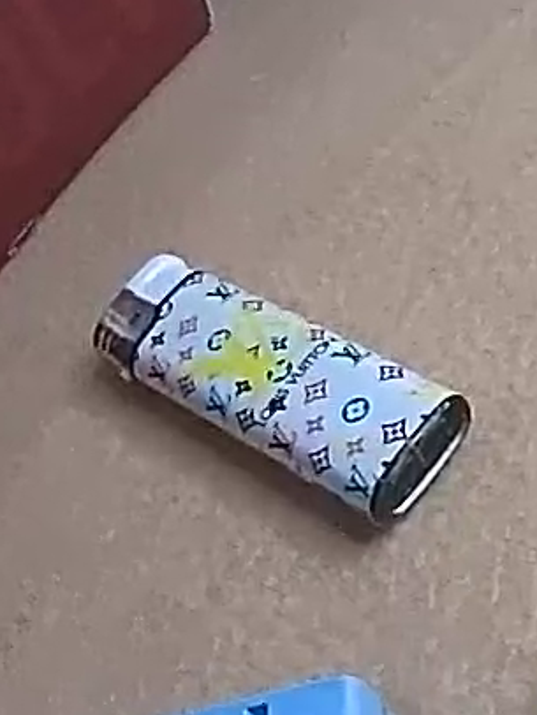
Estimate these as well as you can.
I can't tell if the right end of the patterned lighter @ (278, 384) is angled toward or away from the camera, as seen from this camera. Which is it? toward the camera
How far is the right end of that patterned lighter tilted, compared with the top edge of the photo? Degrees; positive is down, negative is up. 31
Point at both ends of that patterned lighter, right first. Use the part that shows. (440, 481) and (118, 287)
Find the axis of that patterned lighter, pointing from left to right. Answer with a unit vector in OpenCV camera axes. [0.60, 0.35, -0.72]
